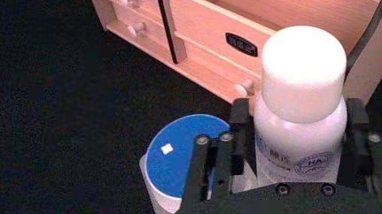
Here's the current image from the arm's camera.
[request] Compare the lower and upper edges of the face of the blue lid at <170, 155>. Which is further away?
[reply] Upper.
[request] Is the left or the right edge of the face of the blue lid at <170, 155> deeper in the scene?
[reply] Left.
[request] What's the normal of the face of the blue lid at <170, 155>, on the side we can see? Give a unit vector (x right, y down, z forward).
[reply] [-0.19, -0.62, -0.76]
